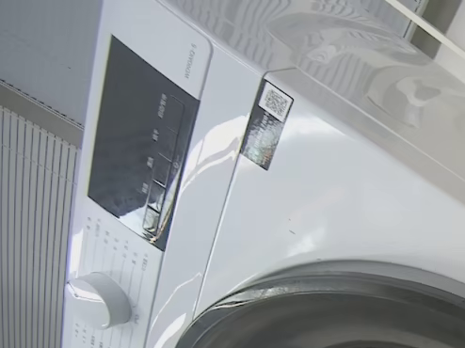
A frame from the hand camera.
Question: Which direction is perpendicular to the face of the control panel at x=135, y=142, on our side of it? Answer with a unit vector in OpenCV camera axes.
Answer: (-0.63, 0.20, -0.75)

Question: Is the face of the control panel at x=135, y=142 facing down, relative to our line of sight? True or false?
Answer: True

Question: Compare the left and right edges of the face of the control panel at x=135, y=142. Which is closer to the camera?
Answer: Right

